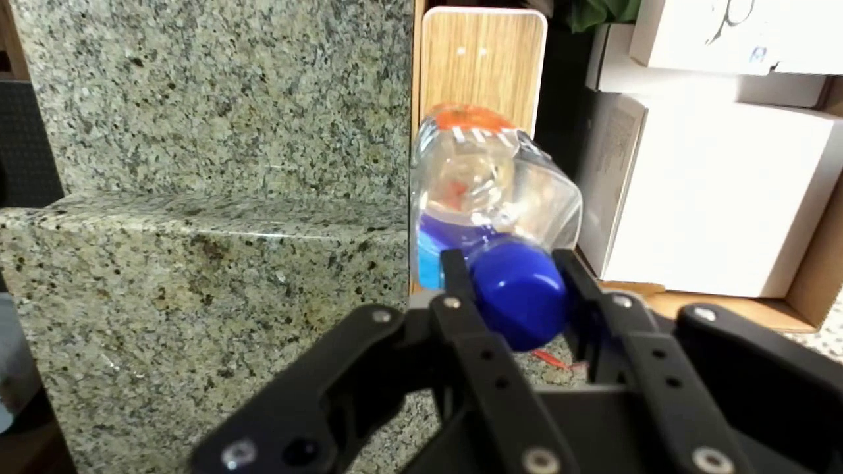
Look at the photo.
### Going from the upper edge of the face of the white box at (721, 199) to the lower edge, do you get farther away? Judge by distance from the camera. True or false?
true

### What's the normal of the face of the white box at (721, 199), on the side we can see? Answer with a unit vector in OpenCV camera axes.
x=-0.02, y=0.41, z=-0.91

